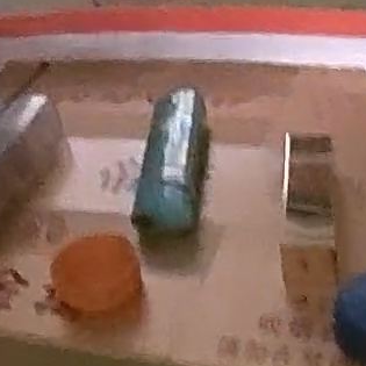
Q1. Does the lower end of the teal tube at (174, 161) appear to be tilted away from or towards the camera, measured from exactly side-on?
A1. towards the camera

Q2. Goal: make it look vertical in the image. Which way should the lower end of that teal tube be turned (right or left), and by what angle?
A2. turn it 7° right

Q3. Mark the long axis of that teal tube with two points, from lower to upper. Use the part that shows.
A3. (165, 236) and (183, 86)

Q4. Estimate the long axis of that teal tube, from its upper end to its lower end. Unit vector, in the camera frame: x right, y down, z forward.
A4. (-0.07, 0.64, -0.77)

